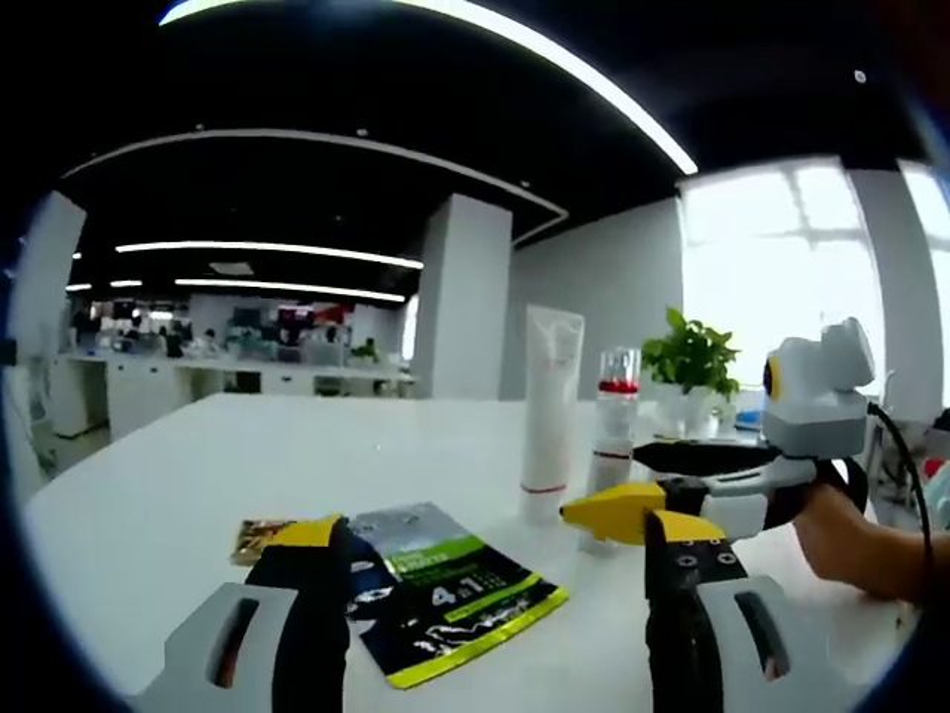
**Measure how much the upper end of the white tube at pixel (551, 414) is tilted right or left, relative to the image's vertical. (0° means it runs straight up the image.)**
5° right.

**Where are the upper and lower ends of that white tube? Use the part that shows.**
(558, 306) and (540, 521)

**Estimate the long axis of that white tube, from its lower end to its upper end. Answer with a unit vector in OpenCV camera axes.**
x=0.07, y=-1.00, z=0.07

